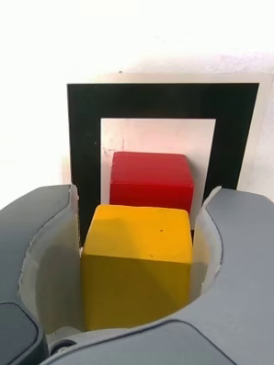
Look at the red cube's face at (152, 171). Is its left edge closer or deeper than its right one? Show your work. Normal (right, down, forward): (0.07, -0.89, -0.45)
Result: closer
